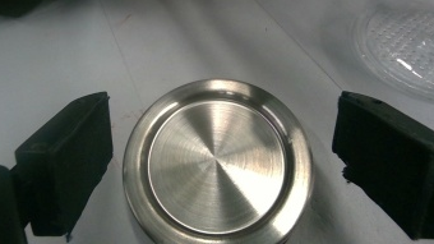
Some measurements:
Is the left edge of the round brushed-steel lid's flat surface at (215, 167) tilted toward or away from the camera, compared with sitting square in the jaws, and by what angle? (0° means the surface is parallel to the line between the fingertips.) 7 degrees away.
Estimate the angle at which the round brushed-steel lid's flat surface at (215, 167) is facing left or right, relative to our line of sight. 3 degrees left.
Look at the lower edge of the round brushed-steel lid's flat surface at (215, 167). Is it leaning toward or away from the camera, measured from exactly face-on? Toward.
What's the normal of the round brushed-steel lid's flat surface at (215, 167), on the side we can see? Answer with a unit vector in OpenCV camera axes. x=-0.05, y=-0.42, z=-0.91
